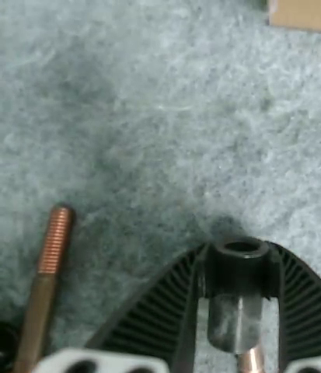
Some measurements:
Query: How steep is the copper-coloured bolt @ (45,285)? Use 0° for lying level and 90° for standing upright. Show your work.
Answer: Ends: upper (64,206); lower (26,372)
Axis, lower to upper (right, down, forward): x=0.16, y=-0.96, z=0.21
Up: x=-0.30, y=-0.18, z=-0.94
Result: 4°
